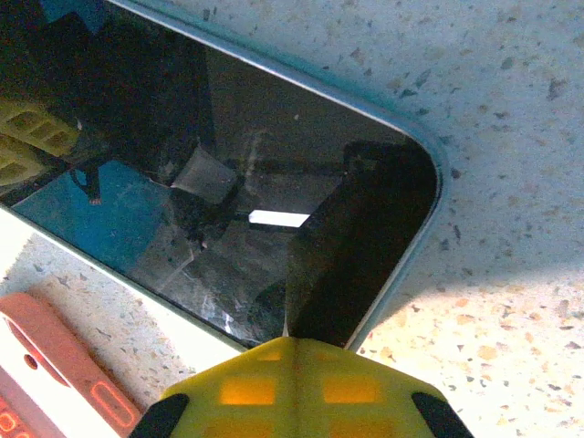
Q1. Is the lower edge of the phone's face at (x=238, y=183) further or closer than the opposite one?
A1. Further

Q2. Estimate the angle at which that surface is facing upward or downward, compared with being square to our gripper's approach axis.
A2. Upward by 8 degrees

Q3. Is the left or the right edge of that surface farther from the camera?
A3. The left edge

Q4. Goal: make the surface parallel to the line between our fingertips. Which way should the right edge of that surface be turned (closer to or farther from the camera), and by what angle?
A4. Turn it farther from the camera by 21 degrees

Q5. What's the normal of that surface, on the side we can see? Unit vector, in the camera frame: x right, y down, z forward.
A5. [-0.36, 0.30, -0.88]

